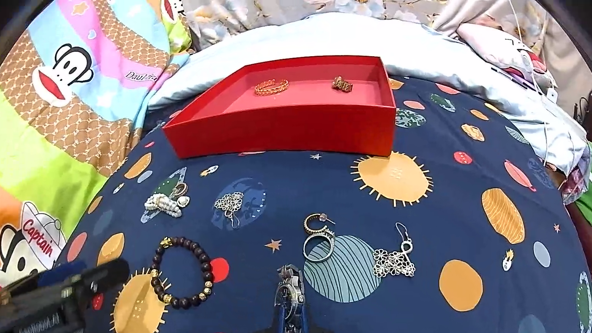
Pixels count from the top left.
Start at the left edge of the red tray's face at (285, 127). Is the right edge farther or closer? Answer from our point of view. Closer
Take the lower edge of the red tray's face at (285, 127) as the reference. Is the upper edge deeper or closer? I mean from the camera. Closer
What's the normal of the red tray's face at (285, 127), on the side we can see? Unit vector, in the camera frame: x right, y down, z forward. (-0.23, 0.63, -0.74)
